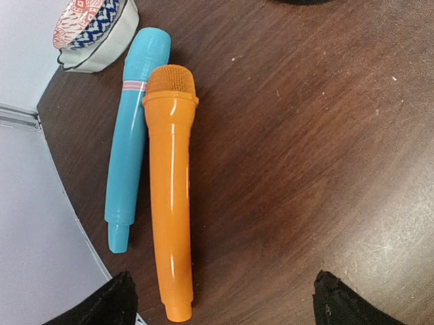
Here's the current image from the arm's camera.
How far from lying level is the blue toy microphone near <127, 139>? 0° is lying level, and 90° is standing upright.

5 degrees

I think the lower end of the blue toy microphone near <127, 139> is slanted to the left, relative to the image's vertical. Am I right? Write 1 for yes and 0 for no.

1

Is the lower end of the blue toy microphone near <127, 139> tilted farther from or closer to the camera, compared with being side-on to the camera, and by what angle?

2 degrees farther from the camera

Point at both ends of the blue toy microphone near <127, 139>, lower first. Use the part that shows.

<118, 253> and <151, 27>

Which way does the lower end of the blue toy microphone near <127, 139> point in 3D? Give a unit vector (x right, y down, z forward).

x=-0.17, y=0.98, z=0.07

